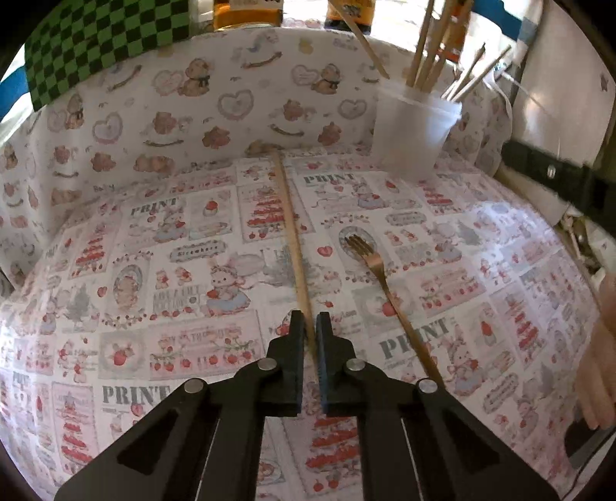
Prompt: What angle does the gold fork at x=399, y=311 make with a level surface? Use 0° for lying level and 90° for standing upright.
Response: 2°

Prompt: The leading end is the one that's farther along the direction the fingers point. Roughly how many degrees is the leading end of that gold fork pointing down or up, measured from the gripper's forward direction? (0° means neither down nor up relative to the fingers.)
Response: up by 41°

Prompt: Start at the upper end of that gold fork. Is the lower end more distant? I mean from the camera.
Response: no

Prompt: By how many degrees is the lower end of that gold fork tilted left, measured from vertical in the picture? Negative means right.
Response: -28

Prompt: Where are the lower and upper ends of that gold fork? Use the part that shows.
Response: x=439, y=391 and x=354, y=232

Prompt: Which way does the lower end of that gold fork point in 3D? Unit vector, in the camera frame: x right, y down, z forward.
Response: (0.35, 0.77, -0.54)

